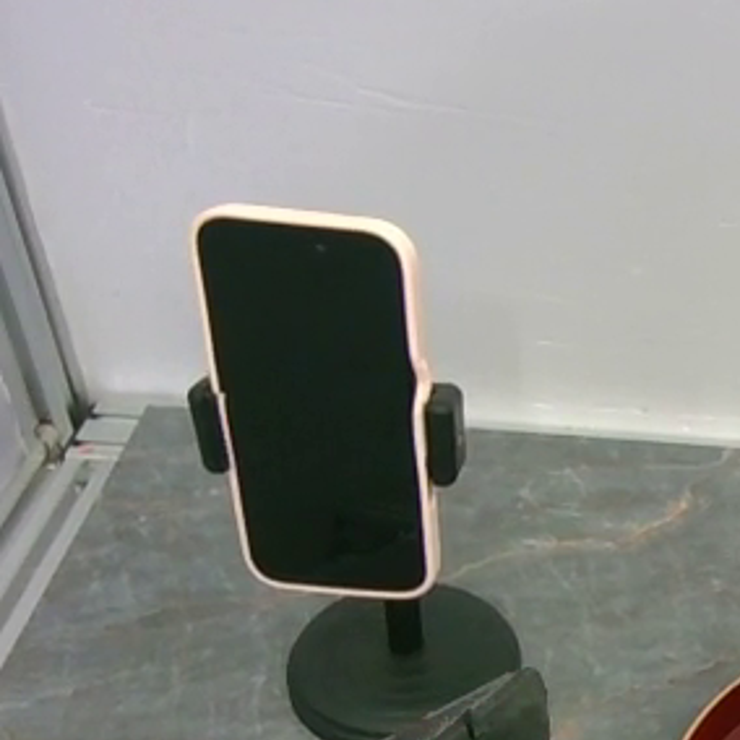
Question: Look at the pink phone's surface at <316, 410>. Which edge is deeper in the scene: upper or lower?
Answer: The lower edge

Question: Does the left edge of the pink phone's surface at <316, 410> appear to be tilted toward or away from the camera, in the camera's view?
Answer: Away from the camera

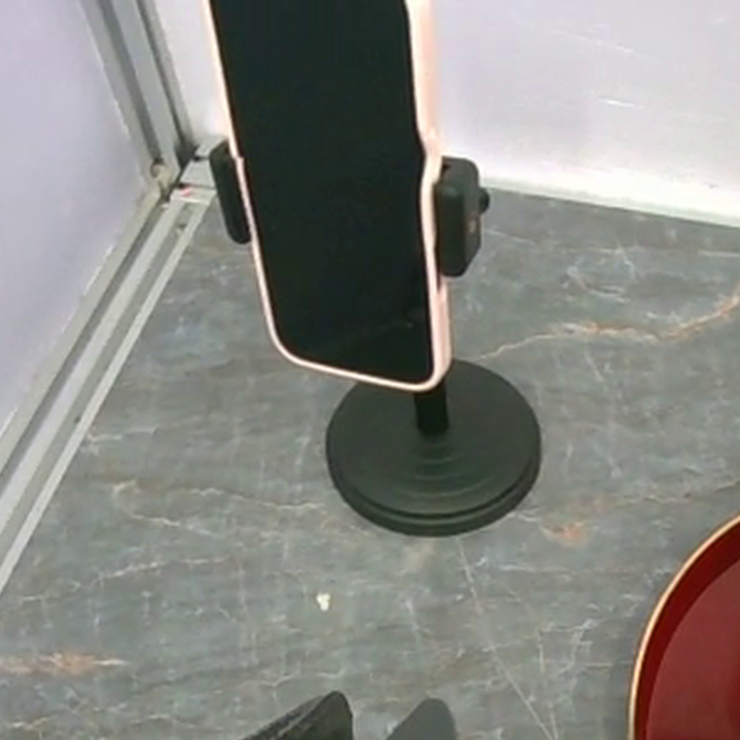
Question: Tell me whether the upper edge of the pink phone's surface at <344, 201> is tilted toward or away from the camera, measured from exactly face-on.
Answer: Toward the camera

